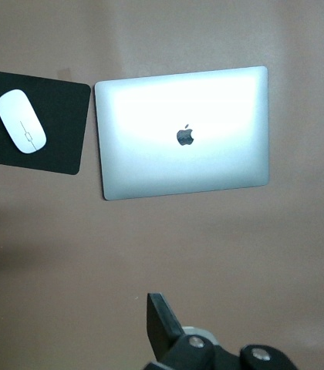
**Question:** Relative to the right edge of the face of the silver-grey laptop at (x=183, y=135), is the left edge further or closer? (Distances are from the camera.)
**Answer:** Closer

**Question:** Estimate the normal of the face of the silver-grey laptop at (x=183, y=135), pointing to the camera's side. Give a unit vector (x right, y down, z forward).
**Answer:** x=0.26, y=0.13, z=-0.95

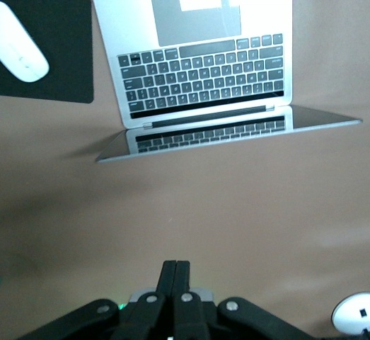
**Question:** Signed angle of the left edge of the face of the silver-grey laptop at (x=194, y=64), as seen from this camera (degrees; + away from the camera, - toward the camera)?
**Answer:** -6

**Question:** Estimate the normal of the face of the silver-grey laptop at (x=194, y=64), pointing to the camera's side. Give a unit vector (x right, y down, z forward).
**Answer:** x=0.07, y=0.37, z=-0.93

